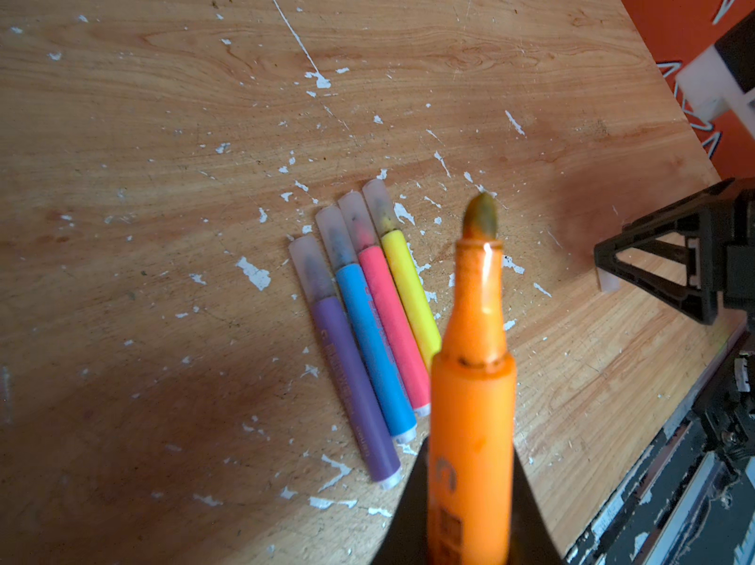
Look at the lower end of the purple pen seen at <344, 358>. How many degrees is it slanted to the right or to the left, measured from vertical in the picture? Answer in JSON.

{"direction": "right", "degrees": 19}

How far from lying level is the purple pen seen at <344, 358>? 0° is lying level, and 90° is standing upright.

1°.

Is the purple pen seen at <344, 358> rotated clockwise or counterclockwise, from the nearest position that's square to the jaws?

CCW.

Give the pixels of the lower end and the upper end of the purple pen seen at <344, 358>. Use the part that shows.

<390, 488> and <301, 237>

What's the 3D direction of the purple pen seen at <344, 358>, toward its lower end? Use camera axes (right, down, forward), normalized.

x=0.36, y=0.91, z=-0.21

